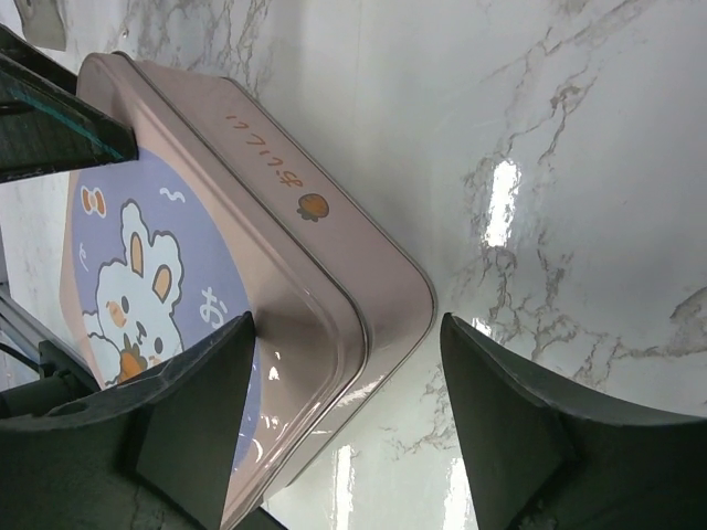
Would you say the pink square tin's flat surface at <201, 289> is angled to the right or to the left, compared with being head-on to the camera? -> left
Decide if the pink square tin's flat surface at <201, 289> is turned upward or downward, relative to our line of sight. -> down
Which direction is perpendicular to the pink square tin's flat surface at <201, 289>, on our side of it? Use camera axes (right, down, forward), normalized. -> (-0.61, 0.18, -0.77)
